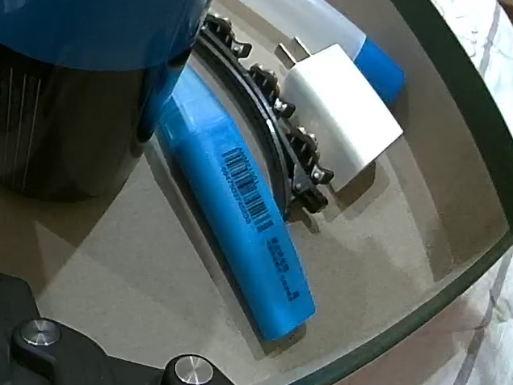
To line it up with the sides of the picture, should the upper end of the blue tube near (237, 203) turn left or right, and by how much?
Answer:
turn it 25° right
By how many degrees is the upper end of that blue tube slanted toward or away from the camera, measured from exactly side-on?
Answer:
4° away
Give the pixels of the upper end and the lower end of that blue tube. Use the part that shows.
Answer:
(172, 77) and (288, 333)
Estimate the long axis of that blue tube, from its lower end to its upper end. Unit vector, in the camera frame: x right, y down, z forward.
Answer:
[-0.47, -0.88, 0.07]
